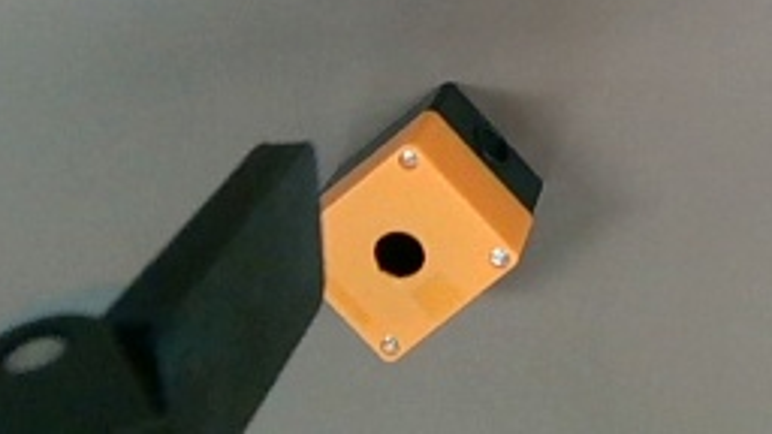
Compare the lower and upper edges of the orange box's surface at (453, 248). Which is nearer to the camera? The upper edge.
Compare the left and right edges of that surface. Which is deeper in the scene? The left edge.
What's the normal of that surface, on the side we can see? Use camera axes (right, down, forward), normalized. (-0.31, 0.49, -0.82)
